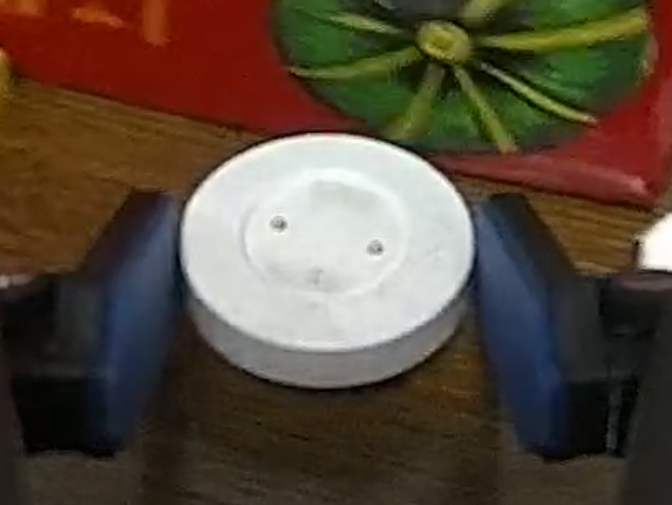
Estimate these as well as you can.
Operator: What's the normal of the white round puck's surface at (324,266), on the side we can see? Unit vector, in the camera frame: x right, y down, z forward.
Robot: x=0.02, y=-0.61, z=-0.79
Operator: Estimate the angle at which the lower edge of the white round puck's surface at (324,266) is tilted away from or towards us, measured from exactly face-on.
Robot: Towards by 37 degrees.
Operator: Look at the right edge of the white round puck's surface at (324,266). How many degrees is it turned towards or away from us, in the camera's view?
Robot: Away by 1 degree.
